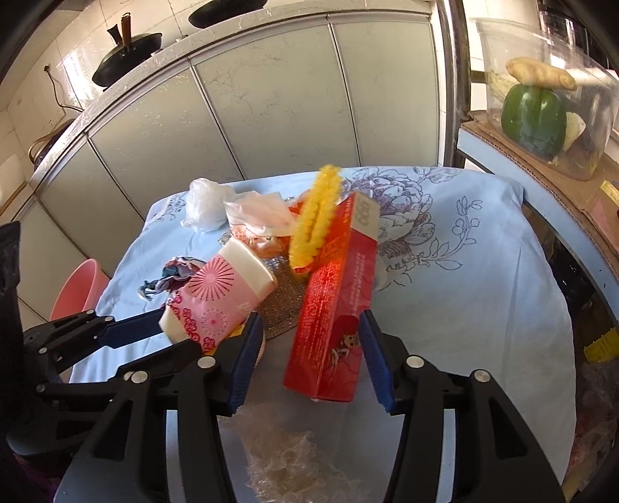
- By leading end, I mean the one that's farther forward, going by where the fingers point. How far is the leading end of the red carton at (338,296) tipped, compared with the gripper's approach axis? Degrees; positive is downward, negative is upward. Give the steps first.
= Ends: upper (361,193); lower (310,398)
Axis, lower to upper (right, down, forward): x=0.27, y=-0.86, z=0.43
Fingers: x=0.00, y=-0.24, z=0.97
Result: -50
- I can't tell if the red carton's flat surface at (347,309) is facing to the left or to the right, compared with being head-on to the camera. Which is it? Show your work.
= Normal (right, down, forward): x=0.40, y=-0.35, z=-0.85
Result: Right.
